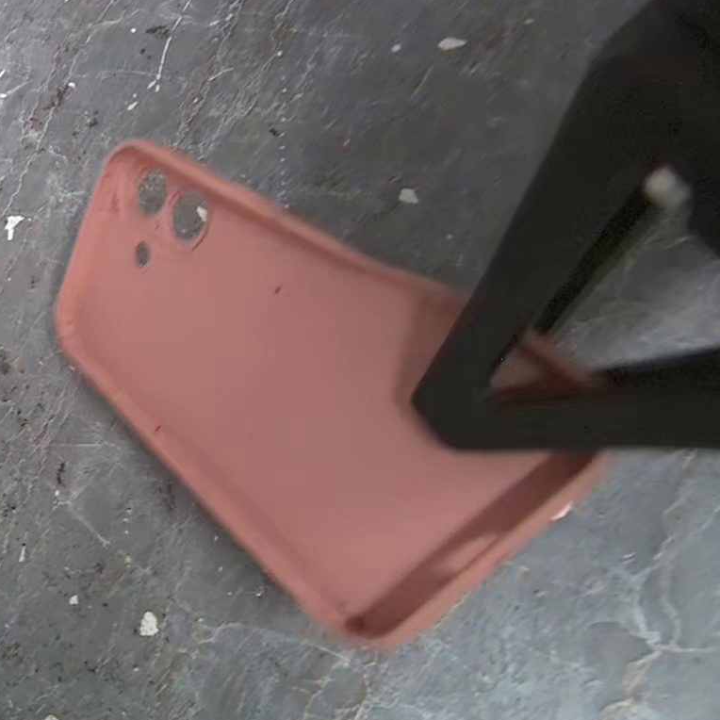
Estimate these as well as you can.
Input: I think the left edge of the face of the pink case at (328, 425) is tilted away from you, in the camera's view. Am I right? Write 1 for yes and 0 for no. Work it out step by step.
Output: Normal (right, down, forward): x=-0.14, y=-0.12, z=-0.98
Result: 1
